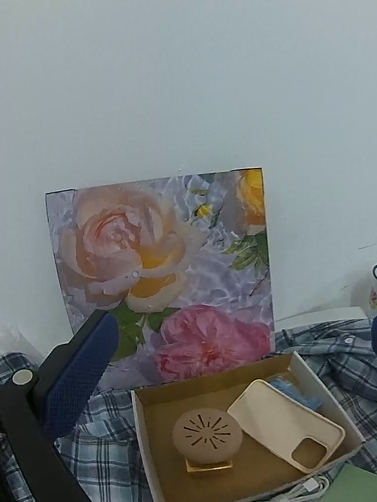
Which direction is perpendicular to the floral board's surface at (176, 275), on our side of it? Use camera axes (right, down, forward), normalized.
[0.13, 0.18, -0.98]
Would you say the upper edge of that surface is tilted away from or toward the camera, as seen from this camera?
toward
